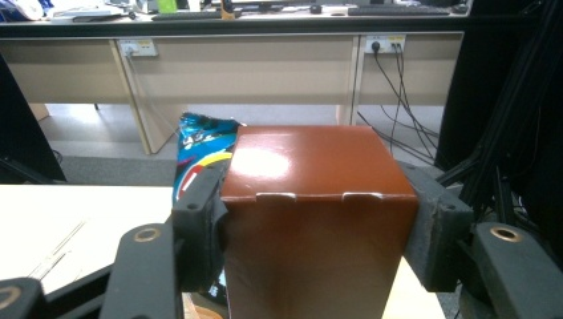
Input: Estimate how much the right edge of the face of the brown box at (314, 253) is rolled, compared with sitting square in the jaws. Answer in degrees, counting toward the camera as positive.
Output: -2
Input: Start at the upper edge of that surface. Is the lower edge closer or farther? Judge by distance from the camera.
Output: Farther.
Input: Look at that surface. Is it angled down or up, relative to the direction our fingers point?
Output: Down.
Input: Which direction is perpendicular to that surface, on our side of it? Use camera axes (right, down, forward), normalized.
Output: (0.03, 0.47, -0.88)
